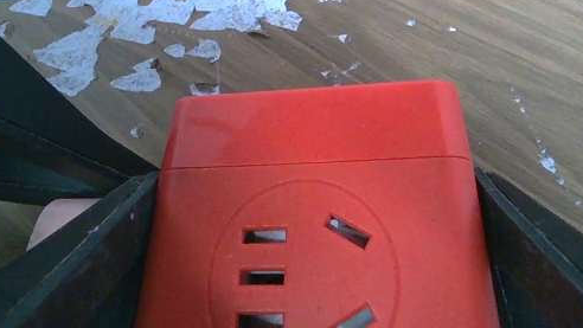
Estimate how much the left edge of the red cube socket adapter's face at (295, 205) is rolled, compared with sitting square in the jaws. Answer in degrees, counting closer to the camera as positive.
-8
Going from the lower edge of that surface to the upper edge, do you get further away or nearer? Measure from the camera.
further away
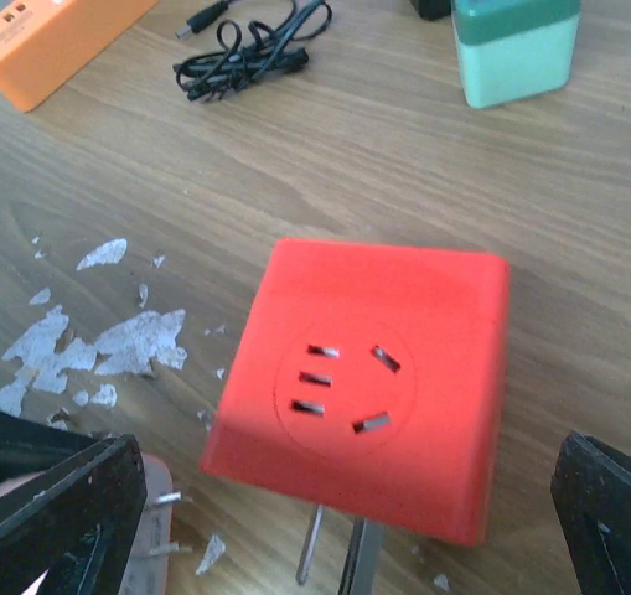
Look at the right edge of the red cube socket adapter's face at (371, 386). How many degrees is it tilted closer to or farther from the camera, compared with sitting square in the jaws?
14° closer to the camera
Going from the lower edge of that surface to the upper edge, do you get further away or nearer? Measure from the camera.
further away
